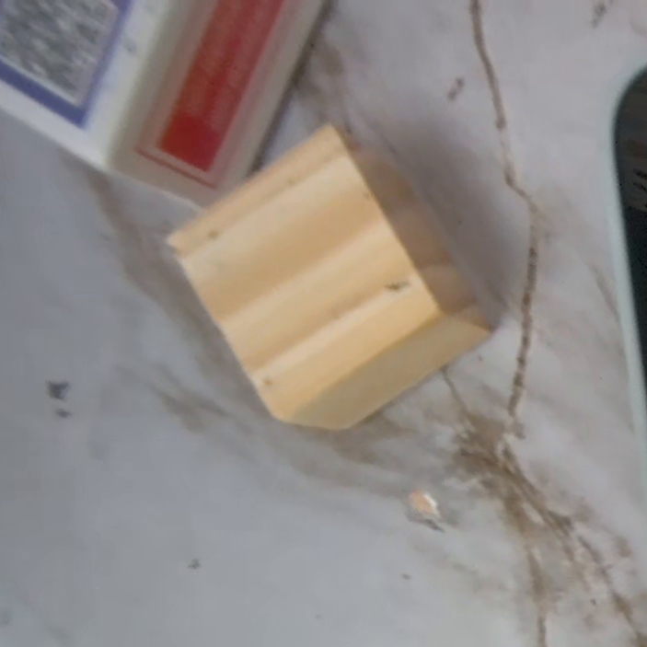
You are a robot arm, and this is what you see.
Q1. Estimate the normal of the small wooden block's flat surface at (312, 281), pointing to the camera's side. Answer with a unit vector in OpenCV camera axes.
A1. x=-0.65, y=-0.15, z=-0.75

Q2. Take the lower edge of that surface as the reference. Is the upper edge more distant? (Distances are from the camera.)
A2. yes

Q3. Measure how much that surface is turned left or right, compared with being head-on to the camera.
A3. left by 41°

